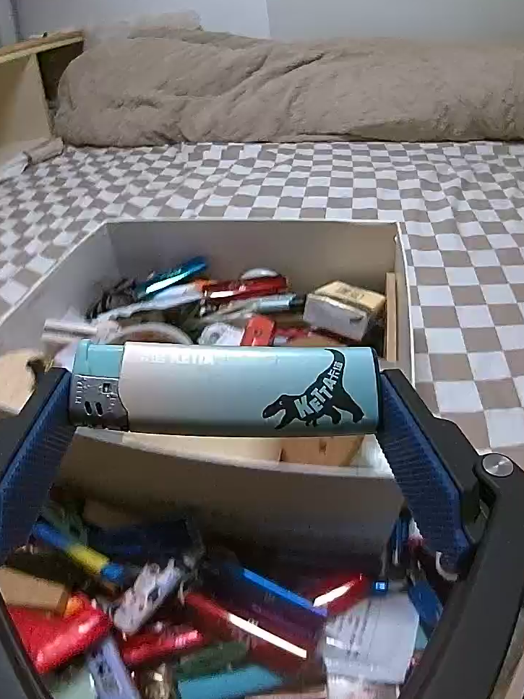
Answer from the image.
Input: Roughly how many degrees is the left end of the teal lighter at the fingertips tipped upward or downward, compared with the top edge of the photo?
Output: up by 1 degree
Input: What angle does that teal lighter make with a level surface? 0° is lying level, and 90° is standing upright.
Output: 4 degrees
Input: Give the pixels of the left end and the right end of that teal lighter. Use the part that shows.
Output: (70, 384) and (379, 391)
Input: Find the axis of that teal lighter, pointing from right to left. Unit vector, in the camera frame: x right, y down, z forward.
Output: [-1.00, -0.01, -0.01]
